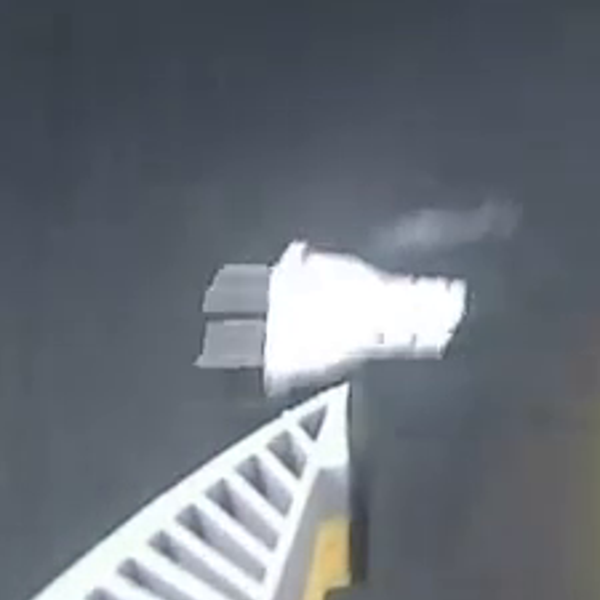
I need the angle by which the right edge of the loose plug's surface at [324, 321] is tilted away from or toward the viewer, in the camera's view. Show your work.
Normal (right, down, forward): (-0.20, -0.52, -0.83)
Result: 12° toward the viewer.

